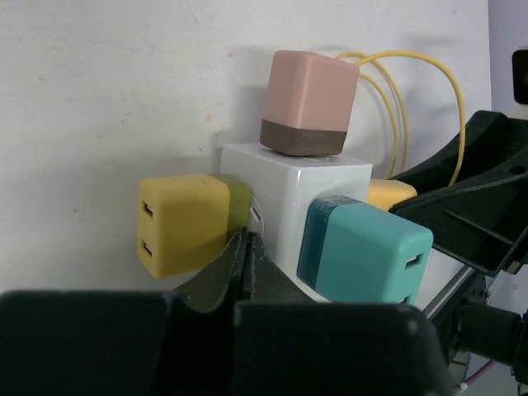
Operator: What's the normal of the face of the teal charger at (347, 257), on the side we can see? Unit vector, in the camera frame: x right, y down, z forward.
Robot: (-0.73, 0.08, -0.68)
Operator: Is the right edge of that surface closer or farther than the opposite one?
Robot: Closer
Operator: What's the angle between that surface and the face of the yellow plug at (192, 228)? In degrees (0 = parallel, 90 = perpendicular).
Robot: 80°
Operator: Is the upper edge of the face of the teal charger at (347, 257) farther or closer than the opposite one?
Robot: Closer
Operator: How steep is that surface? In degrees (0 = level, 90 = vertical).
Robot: 86°
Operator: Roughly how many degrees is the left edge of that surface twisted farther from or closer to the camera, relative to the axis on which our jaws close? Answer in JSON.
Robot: {"direction": "farther", "degrees": 46}
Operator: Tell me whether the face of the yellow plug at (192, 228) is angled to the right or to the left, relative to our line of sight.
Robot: Right
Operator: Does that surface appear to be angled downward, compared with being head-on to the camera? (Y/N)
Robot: Y
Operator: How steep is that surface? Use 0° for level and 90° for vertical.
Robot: 12°
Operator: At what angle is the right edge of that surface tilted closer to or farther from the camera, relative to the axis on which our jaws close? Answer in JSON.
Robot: {"direction": "farther", "degrees": 34}
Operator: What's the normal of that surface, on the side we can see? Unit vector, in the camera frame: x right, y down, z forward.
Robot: (0.55, 0.23, -0.80)
